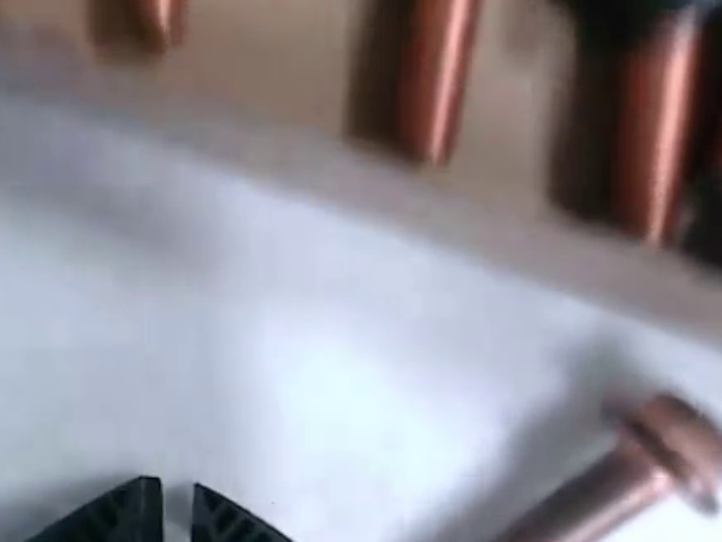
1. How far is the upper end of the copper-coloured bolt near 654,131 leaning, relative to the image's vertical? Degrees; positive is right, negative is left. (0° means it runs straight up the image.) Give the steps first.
Ends: upper 671,10; lower 637,243
Result: 8
